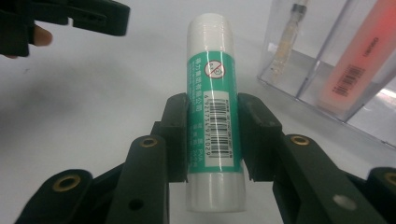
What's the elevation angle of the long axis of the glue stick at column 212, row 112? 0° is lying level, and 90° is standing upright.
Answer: 15 deg
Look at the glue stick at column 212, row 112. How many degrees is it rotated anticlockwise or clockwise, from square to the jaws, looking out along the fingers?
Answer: 0 deg
